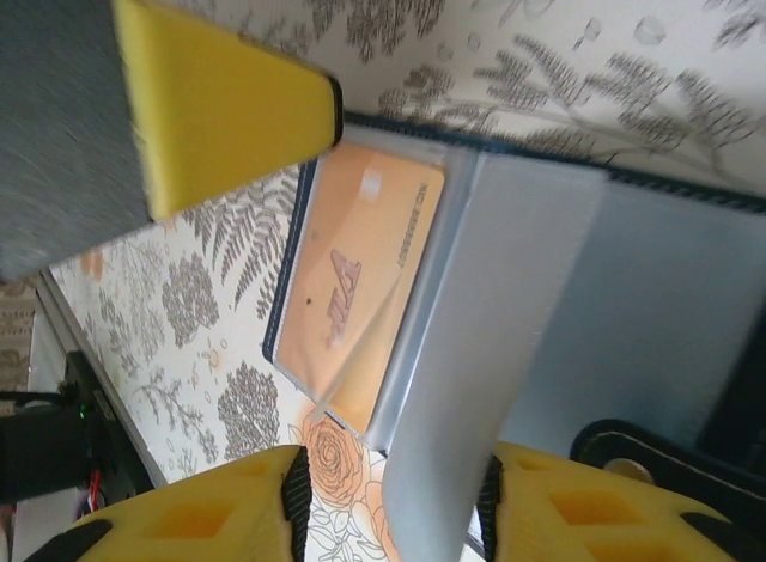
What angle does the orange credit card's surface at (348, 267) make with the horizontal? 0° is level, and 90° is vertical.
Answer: 1 degree
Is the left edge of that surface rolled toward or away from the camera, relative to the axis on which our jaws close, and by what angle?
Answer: 43 degrees away from the camera
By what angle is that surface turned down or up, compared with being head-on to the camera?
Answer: 4 degrees up
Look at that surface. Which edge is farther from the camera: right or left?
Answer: the left edge
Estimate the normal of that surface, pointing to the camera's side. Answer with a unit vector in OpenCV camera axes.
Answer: (-0.69, -0.02, -0.72)
